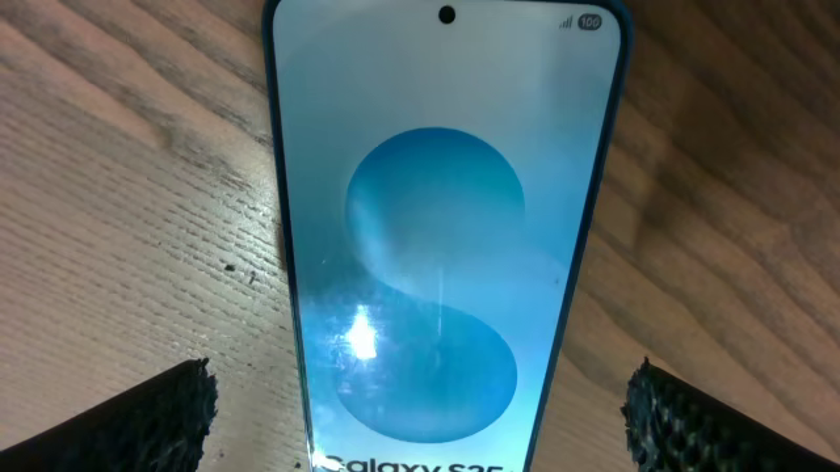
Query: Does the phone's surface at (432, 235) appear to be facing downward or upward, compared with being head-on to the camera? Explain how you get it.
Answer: Normal (right, down, forward): [-0.03, 0.43, -0.90]
Result: Down
